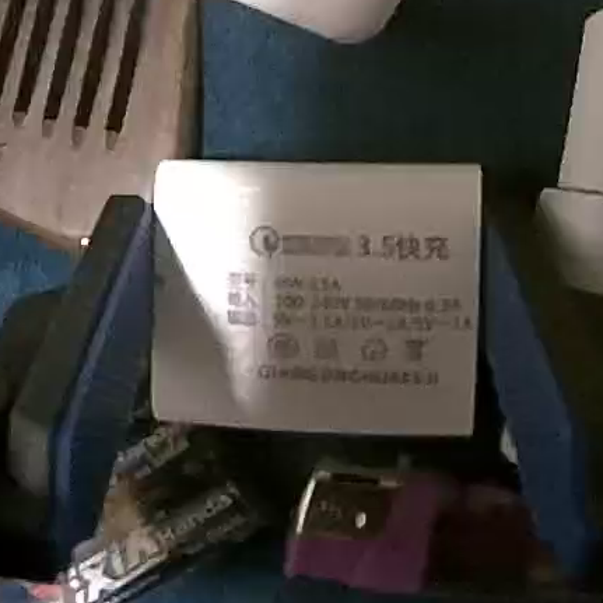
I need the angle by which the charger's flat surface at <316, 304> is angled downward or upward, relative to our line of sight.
14° down.
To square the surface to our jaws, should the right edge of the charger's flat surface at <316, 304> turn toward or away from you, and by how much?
Turn it 10° away from me.
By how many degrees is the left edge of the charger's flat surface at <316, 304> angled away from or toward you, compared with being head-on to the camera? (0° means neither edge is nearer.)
9° away.
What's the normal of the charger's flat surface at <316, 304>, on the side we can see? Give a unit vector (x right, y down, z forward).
x=-0.18, y=0.24, z=-0.95
